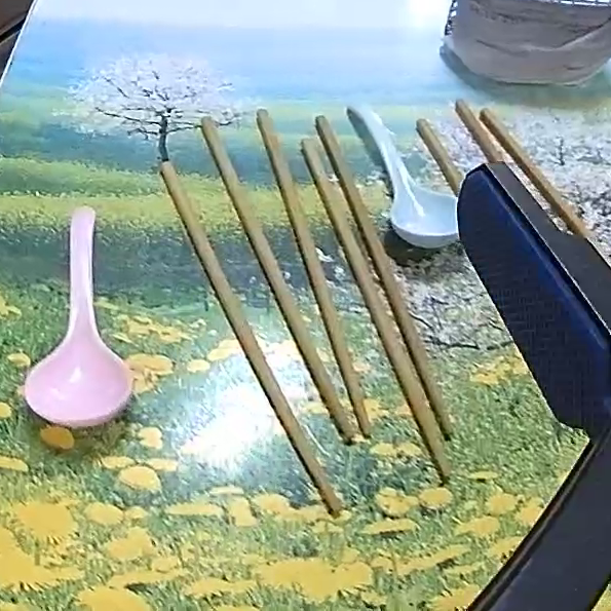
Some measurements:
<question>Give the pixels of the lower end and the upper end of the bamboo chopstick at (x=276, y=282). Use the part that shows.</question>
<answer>(x=351, y=441) and (x=203, y=118)</answer>
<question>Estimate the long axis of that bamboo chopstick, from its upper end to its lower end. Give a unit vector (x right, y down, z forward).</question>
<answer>x=0.39, y=0.82, z=-0.42</answer>
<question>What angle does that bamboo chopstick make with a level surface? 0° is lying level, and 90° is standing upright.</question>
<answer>0°</answer>
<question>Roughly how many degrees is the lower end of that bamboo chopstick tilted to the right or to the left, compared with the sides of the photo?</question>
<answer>25° to the right</answer>
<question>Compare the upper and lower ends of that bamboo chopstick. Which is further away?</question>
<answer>the upper end</answer>
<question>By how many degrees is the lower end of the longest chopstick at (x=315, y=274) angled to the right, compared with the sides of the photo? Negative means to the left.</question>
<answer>18</answer>
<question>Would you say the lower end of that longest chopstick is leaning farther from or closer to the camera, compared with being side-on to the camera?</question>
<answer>closer to the camera</answer>
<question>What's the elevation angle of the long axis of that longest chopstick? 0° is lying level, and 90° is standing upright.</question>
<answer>0°</answer>
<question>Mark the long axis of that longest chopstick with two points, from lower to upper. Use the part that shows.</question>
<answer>(x=368, y=435) and (x=260, y=109)</answer>
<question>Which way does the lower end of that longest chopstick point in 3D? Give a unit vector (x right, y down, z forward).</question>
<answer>x=0.26, y=0.85, z=-0.47</answer>
